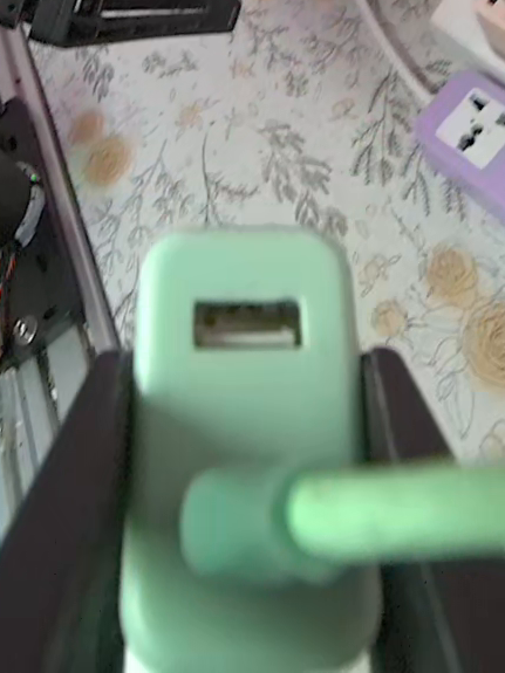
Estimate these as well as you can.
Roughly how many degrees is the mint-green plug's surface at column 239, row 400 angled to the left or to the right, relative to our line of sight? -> 1° right
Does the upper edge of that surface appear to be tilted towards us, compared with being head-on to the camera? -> Nope
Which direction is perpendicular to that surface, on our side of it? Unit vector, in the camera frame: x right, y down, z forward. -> (0.03, -0.21, -0.98)
